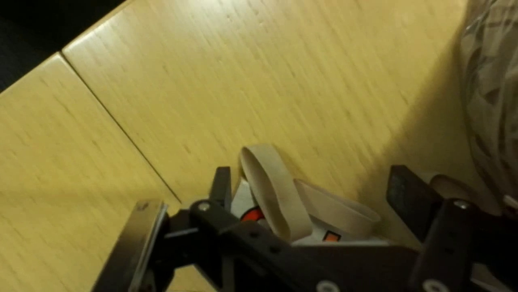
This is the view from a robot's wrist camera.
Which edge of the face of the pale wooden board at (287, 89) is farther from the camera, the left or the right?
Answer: Right.
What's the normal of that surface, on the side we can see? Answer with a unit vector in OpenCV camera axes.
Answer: x=0.09, y=0.17, z=-0.98
